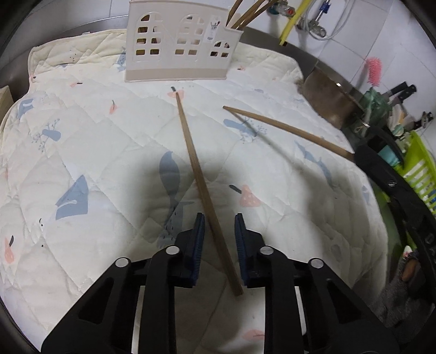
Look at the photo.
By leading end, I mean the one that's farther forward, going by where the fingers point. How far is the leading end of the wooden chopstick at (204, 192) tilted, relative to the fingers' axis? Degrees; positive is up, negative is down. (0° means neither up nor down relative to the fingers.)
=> 46
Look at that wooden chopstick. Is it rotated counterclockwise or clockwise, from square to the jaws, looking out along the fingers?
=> Counterclockwise
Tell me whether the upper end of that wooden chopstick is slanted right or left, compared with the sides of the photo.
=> Left
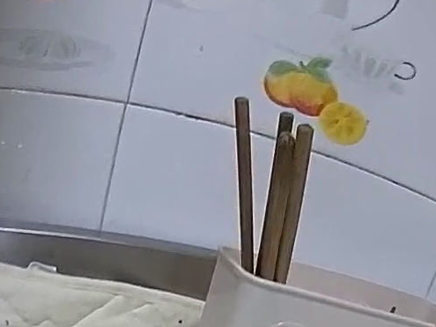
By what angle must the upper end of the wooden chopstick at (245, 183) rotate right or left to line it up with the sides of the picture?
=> Turn it 2° right
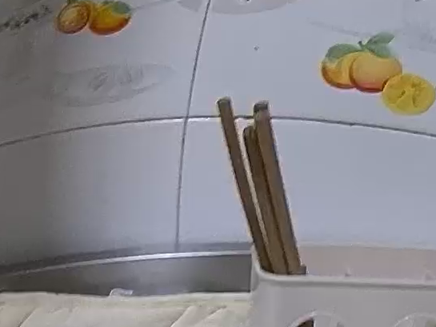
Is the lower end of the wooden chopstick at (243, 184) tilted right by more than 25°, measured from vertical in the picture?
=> No
